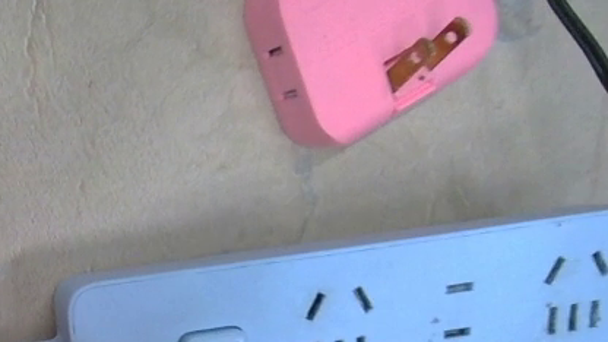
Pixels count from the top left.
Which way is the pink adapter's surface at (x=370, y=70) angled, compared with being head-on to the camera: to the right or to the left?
right
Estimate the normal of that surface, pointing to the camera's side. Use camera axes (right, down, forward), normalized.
[0.56, 0.04, -0.83]
